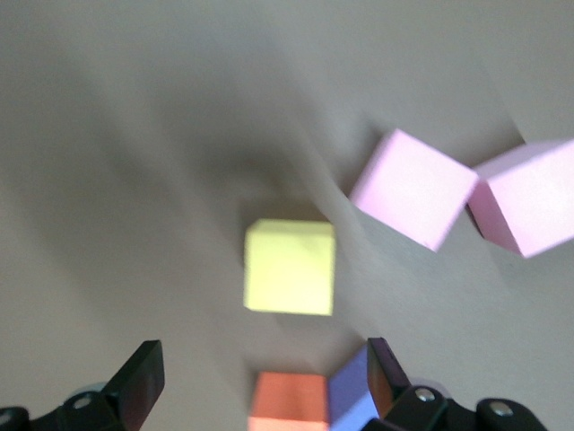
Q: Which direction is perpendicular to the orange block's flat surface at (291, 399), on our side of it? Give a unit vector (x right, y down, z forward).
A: [0.03, -0.98, -0.18]
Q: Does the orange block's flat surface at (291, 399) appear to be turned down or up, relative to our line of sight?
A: up
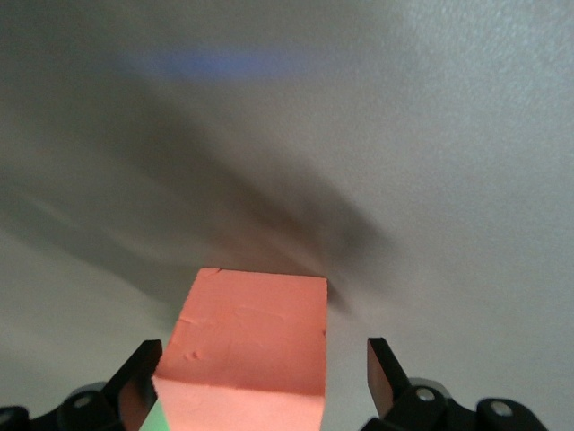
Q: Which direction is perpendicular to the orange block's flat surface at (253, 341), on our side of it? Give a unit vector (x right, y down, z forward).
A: [0.00, -0.85, -0.52]
